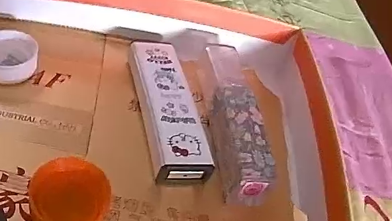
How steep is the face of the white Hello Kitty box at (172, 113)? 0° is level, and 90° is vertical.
2 degrees

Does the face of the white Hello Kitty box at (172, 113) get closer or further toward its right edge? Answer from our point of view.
Further

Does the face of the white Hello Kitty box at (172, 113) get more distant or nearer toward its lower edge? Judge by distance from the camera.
Nearer

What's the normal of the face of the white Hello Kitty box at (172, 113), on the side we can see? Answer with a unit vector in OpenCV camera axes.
[0.32, -0.68, -0.66]

